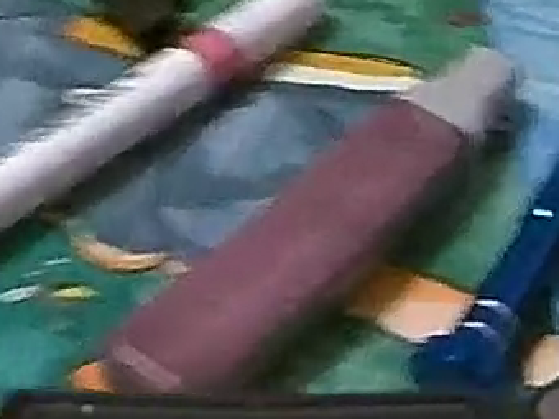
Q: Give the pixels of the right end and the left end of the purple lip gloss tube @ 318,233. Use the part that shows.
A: 501,54 and 128,403
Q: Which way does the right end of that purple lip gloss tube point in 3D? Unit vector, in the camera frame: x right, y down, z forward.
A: (0.61, -0.55, 0.57)
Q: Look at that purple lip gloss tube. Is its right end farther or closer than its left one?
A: farther
